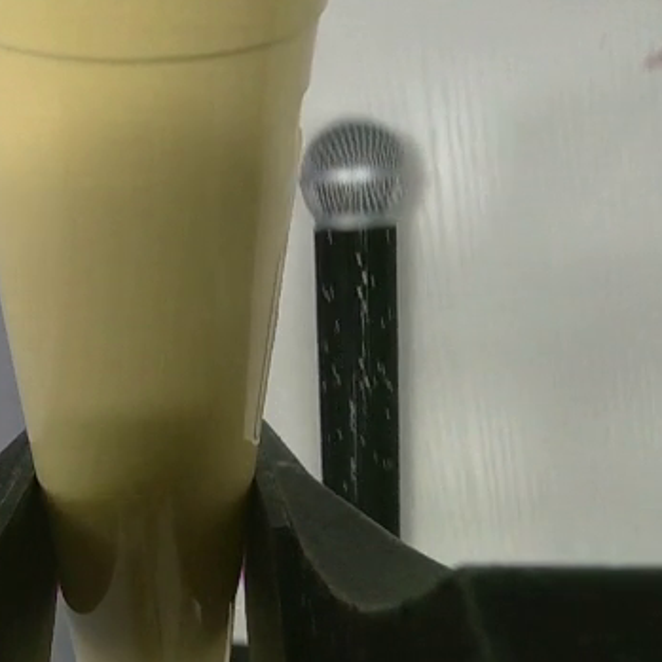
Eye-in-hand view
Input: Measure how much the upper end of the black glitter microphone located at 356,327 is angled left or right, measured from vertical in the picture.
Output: left by 2 deg
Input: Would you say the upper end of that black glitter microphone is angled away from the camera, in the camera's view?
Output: no
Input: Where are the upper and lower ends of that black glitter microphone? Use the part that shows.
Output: 348,121 and 362,533
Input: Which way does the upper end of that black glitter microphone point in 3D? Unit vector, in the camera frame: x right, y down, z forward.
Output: x=-0.04, y=-0.97, z=-0.23
